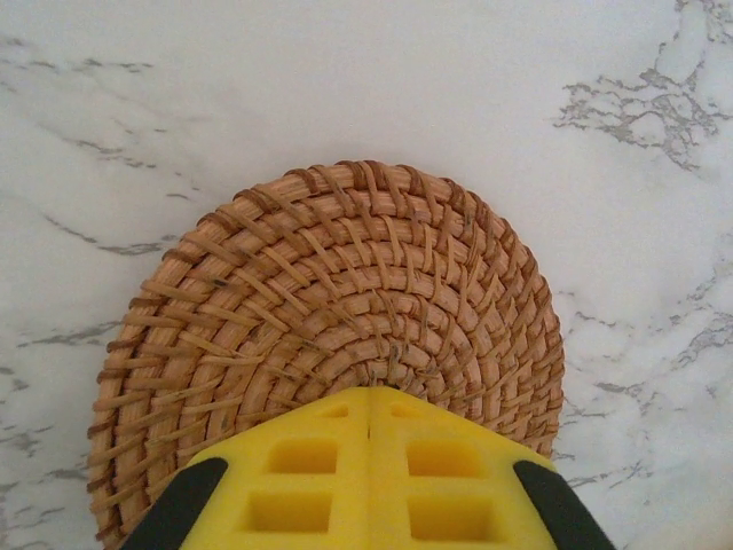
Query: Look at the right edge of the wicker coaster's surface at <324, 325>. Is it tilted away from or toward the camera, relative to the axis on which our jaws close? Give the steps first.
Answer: Normal (right, down, forward): x=0.39, y=0.12, z=-0.91
Line between the fingertips: x=1.00, y=0.01, z=-0.01
Result: Away from the camera
